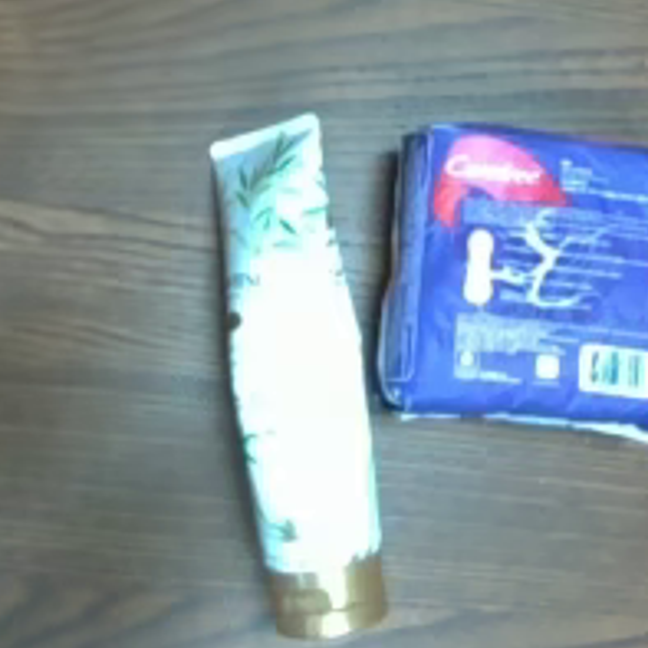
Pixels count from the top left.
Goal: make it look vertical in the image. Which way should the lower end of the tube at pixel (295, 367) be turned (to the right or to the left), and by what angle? turn it 8 deg left
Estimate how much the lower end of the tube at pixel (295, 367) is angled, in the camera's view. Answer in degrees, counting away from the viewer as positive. 4
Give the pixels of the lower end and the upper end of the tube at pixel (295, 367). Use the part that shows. (332, 637) and (261, 122)
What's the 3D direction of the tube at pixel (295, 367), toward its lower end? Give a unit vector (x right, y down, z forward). (0.14, 0.99, 0.04)
